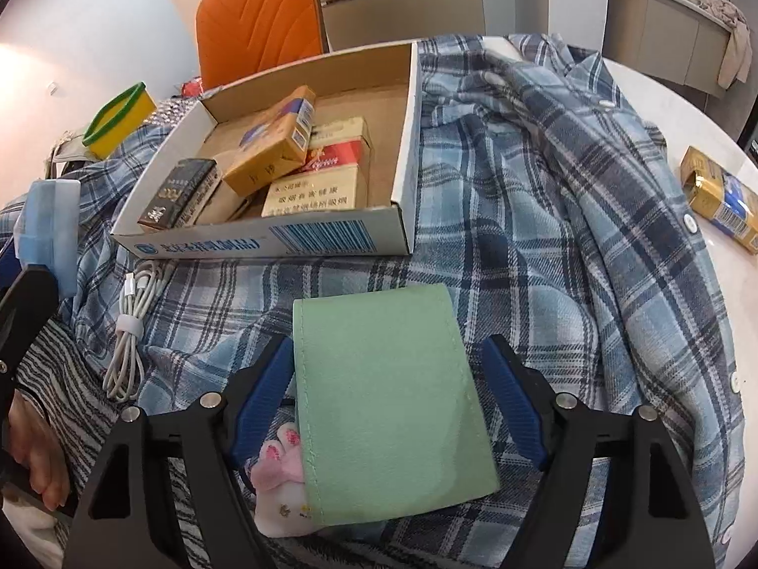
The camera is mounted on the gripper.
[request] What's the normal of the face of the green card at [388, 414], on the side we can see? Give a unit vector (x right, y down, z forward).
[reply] [0.05, -0.48, -0.88]
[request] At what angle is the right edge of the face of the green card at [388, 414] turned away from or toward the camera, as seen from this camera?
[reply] Away from the camera by 4°
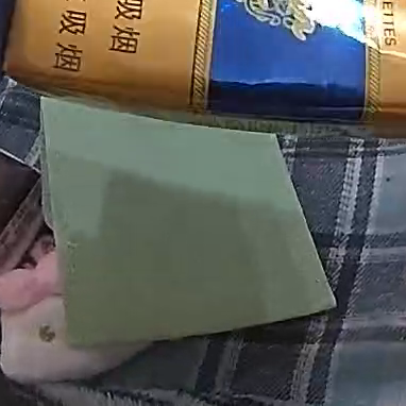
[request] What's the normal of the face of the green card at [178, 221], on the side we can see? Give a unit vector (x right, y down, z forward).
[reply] [0.16, -0.38, -0.91]
